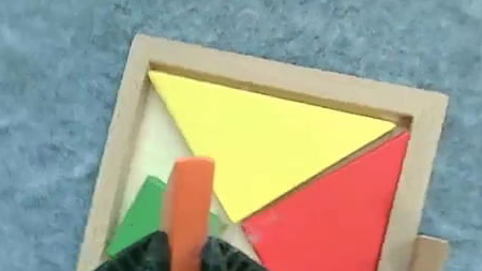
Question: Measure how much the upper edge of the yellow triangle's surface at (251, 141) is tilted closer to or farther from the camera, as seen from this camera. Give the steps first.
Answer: Normal (right, down, forward): (-0.20, -0.14, -0.97)
Result: 7 degrees farther

